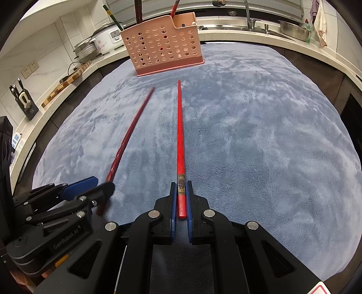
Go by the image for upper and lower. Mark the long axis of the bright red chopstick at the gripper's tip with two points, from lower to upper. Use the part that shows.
x=182, y=218 and x=179, y=80

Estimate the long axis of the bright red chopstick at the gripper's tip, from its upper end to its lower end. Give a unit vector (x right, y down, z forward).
x=0.02, y=0.76, z=-0.65

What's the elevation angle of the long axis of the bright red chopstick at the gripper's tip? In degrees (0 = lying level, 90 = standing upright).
4 deg

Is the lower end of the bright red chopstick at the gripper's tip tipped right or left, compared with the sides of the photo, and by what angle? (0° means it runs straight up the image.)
Right by 1 deg

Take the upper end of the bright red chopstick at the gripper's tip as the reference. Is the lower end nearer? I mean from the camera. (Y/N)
Y

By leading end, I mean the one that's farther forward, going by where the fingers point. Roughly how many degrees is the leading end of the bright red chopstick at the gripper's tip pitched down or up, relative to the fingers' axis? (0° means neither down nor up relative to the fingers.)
Up by 37 deg

